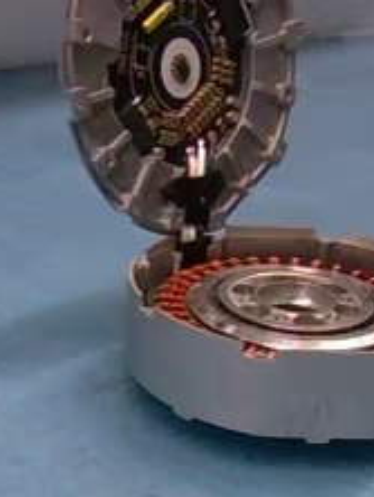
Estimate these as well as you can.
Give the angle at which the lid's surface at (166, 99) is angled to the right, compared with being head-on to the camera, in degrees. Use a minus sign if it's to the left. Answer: 28
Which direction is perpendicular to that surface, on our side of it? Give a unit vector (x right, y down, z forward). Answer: [0.49, 0.05, -0.87]
